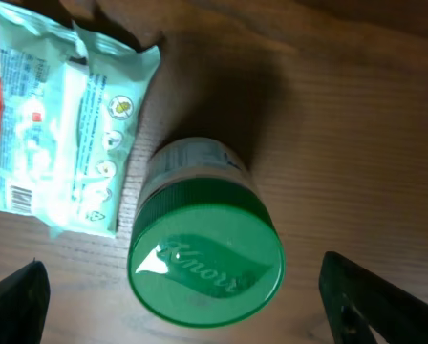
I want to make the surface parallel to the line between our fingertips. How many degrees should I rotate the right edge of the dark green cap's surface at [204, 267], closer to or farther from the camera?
turn it 1° closer to the camera
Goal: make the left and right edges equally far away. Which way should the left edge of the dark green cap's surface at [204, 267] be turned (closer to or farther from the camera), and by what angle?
turn it 6° farther from the camera
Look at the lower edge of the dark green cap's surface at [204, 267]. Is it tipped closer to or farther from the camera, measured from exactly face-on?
farther from the camera
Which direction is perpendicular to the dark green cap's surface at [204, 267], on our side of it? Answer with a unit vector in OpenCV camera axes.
[0.11, 0.39, -0.91]
